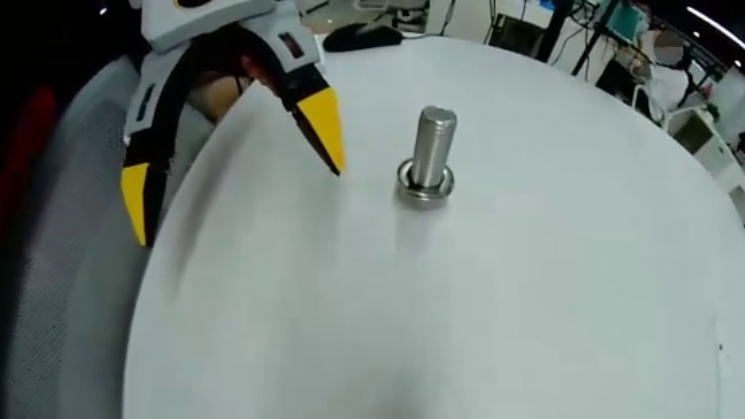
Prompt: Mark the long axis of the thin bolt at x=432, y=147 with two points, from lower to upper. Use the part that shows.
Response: x=423, y=187 and x=440, y=107

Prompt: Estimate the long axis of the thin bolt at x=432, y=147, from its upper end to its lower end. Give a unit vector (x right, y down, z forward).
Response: (0.02, 0.63, 0.78)

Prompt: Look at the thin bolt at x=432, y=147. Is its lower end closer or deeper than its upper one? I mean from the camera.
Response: deeper

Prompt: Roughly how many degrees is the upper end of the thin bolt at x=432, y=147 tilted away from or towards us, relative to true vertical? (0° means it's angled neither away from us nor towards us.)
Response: 1° away from us

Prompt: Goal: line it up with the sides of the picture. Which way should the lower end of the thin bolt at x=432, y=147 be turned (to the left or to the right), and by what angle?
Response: turn it 12° to the right

